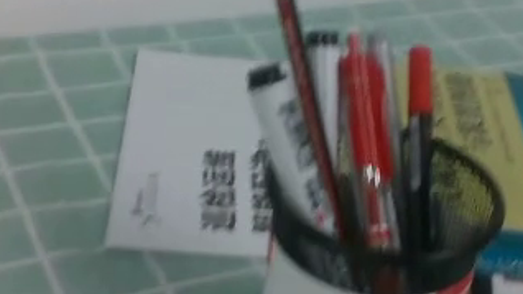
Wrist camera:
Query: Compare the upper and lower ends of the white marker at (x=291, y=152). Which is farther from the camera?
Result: the lower end
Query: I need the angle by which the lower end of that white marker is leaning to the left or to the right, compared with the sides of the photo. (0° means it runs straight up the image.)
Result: 20° to the right
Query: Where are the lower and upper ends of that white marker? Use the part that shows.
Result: (x=322, y=237) and (x=260, y=66)
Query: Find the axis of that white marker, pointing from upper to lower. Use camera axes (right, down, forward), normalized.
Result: (0.33, 0.89, 0.32)
